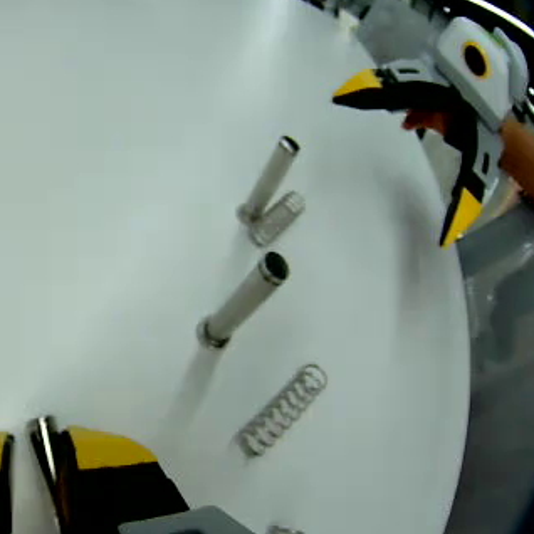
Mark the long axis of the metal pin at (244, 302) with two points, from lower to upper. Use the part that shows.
(202, 343) and (283, 258)
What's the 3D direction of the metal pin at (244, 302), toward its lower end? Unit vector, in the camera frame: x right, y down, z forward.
(-0.49, 0.53, 0.69)
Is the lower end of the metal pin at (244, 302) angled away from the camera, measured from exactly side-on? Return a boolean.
true
